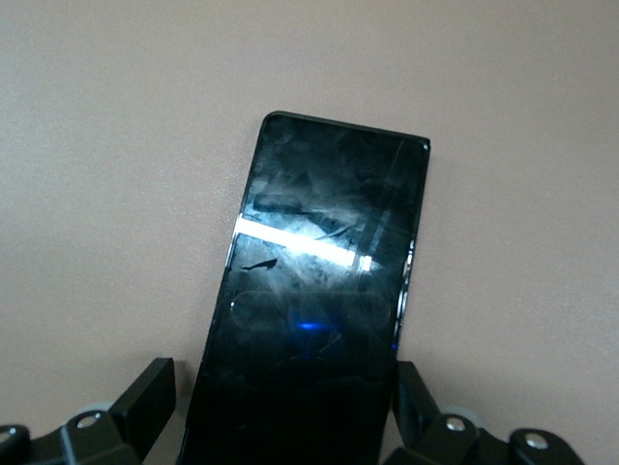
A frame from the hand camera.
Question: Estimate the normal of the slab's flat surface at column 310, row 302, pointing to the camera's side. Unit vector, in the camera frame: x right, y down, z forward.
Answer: x=-0.04, y=-0.18, z=-0.98

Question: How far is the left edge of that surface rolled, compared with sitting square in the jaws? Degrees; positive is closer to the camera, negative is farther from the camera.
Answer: -2

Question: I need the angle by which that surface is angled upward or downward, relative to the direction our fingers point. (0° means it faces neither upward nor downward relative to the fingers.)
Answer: up by 17 degrees

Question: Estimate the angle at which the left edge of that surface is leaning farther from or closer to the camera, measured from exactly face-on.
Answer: farther by 2 degrees

